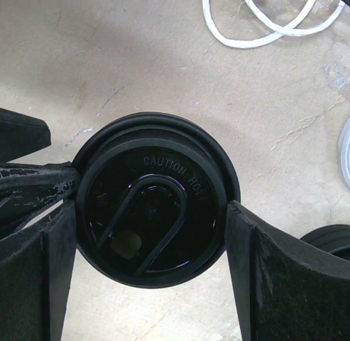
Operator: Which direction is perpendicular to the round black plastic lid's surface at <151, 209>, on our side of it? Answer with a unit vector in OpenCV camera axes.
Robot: x=0.05, y=0.23, z=-0.97
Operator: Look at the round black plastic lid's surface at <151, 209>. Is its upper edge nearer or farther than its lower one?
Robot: Nearer
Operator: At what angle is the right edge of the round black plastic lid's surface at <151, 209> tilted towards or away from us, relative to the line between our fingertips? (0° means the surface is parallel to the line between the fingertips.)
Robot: 1 deg towards
